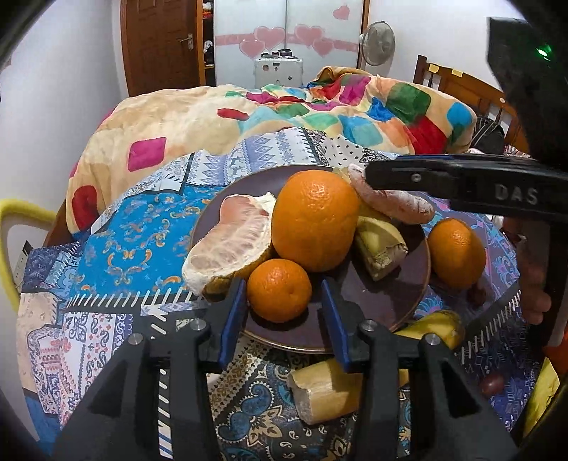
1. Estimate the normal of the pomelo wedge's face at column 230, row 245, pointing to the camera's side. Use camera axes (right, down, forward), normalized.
(-0.03, -0.82, -0.57)
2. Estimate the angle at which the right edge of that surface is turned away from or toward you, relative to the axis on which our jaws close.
2 degrees toward
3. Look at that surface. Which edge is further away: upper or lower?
upper
